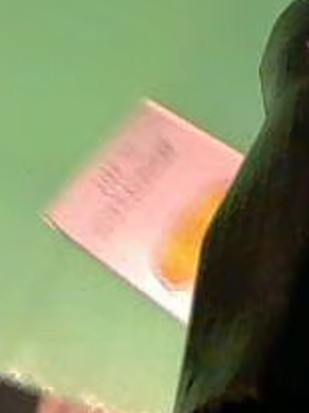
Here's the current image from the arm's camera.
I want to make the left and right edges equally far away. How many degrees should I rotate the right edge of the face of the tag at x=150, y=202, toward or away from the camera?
Turn it away from the camera by 12 deg

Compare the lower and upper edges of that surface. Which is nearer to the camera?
Lower

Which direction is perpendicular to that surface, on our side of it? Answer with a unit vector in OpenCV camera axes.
(-0.18, -0.39, -0.90)

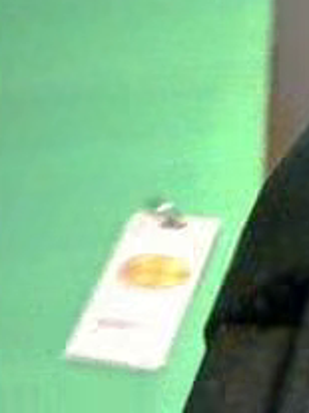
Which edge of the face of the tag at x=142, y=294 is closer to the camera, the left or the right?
Right

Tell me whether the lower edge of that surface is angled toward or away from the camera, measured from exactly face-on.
Toward

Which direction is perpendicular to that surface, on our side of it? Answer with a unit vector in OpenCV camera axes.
(-0.24, -0.58, -0.78)

